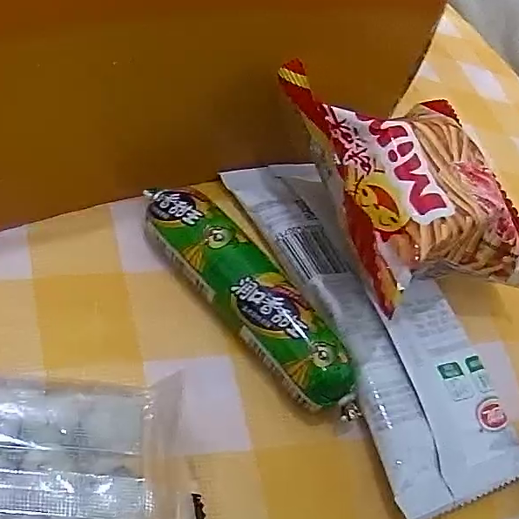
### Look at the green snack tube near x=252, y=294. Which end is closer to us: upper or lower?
the lower end

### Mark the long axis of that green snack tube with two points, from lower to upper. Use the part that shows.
x=343, y=406 and x=152, y=188

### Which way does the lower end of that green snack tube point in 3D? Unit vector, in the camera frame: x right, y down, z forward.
(0.64, 0.71, -0.29)

